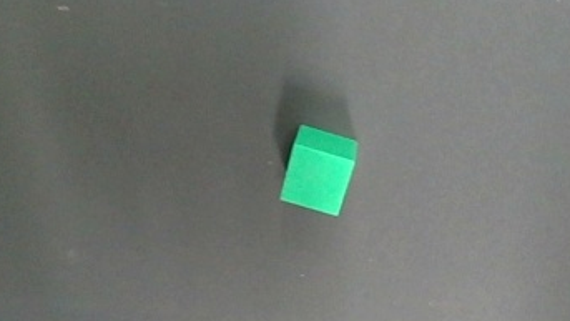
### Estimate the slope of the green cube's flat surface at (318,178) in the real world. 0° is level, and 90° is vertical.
2 degrees

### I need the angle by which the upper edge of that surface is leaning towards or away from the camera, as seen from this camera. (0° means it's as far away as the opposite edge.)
20 degrees towards the camera

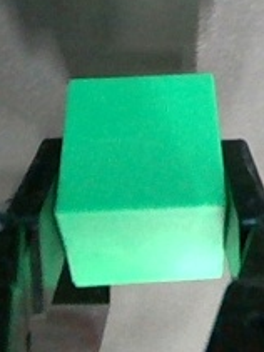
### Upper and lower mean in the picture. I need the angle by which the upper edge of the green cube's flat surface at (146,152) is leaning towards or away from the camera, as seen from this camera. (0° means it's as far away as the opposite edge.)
30 degrees away from the camera

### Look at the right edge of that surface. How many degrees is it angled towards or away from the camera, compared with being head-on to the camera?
4 degrees towards the camera

